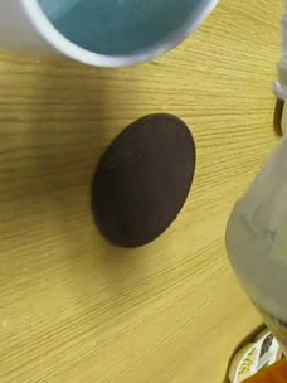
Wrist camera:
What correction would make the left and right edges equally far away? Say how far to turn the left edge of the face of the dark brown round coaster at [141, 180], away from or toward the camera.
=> Turn it 44° away from the camera
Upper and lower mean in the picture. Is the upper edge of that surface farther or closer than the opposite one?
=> Closer
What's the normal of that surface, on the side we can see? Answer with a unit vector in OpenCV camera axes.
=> x=0.66, y=0.34, z=-0.67
